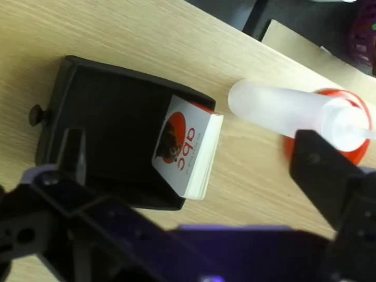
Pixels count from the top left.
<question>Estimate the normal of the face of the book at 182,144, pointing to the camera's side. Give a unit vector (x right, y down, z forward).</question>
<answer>(-0.87, -0.19, -0.46)</answer>
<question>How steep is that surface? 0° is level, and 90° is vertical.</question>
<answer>89°</answer>
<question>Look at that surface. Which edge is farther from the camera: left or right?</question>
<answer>the left edge</answer>
